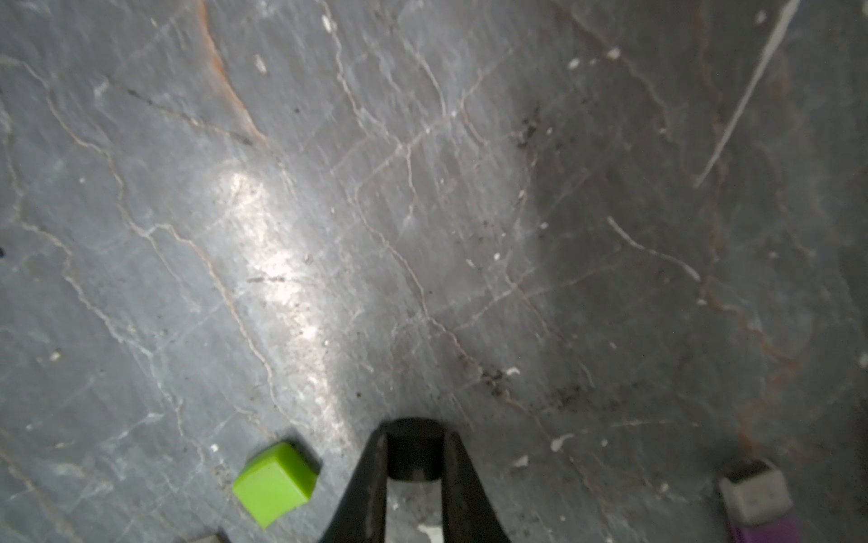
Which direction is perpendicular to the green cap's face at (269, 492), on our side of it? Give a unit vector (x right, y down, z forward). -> (0.04, 0.20, -0.98)
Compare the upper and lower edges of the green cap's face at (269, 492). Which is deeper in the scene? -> the lower edge
